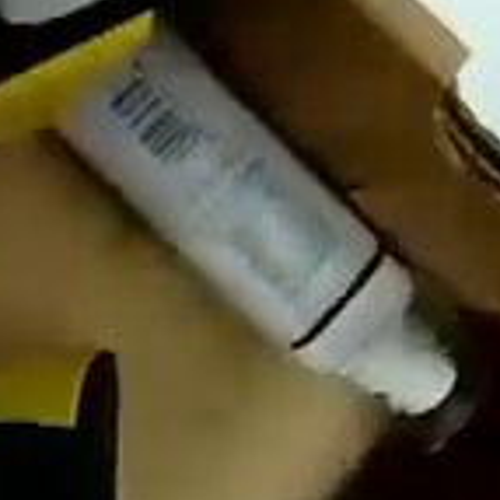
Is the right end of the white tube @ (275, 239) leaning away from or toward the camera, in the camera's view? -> Away
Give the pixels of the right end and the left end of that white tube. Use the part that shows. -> (446, 399) and (111, 71)
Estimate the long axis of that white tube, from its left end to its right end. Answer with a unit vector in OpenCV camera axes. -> [0.68, 0.67, 0.29]
